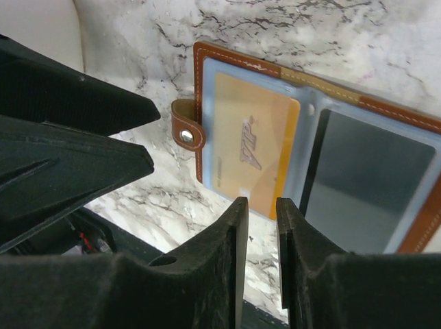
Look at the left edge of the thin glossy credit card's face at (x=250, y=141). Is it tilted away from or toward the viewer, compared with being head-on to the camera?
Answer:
Away
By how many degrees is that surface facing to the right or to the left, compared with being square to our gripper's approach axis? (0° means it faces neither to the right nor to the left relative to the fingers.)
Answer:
32° left
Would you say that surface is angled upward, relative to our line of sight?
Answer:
No
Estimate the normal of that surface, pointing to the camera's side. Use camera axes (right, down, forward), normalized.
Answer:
(-0.63, 0.44, -0.64)
